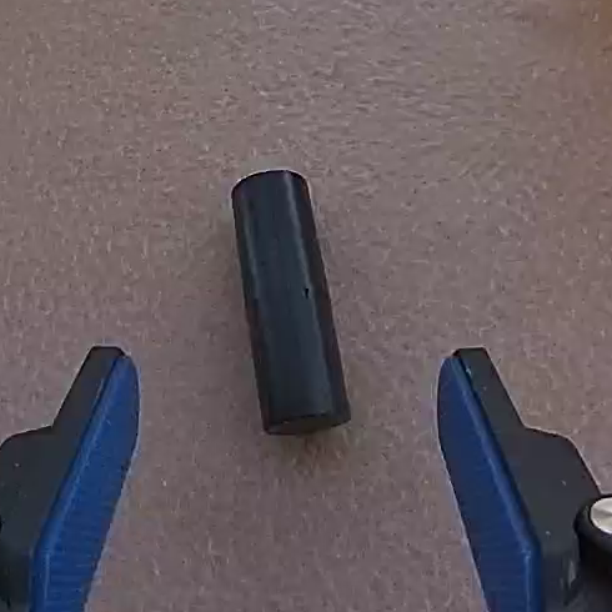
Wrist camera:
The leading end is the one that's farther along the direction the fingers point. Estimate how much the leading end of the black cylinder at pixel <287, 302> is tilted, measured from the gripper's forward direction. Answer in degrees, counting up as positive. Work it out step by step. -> Ends: upper <265, 171>; lower <310, 434>
Axis, lower to upper (right, down, forward): [-0.17, -0.93, 0.33]
Fingers: [-0.03, -0.42, 0.91]
Result: 45
